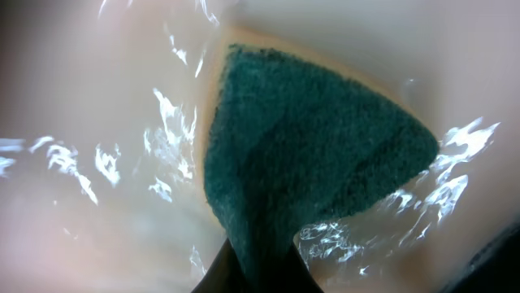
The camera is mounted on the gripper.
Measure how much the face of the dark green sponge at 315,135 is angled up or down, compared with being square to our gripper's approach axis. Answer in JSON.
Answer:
{"direction": "up", "degrees": 12}
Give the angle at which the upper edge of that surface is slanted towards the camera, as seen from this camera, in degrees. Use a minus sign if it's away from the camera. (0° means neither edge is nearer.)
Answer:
12
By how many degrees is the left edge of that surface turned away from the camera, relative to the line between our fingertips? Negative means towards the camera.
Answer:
-10
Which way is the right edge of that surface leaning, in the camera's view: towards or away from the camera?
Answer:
Away
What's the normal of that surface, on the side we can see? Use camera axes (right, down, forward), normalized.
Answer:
x=0.17, y=0.24, z=-0.96
